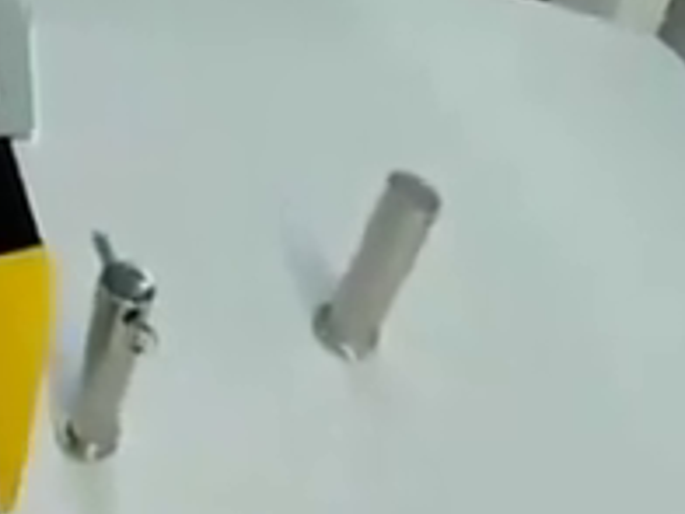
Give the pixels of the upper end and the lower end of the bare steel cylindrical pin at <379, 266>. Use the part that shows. <419, 179> and <336, 352>
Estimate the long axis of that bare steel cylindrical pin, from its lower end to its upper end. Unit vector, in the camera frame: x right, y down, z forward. x=0.35, y=-0.74, z=-0.57
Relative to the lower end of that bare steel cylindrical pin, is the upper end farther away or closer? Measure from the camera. closer
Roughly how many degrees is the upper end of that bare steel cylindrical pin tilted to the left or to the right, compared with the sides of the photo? to the right by 26 degrees
